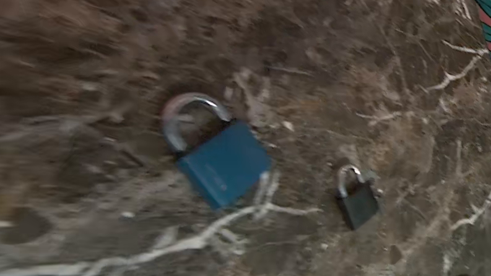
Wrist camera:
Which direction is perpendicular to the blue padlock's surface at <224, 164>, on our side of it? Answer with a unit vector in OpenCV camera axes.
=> (0.48, -0.16, -0.86)
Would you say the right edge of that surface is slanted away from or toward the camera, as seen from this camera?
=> Away from the camera.
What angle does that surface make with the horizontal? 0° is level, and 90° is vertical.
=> 2°.
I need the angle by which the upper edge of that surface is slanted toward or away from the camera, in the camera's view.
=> Away from the camera by 8°.
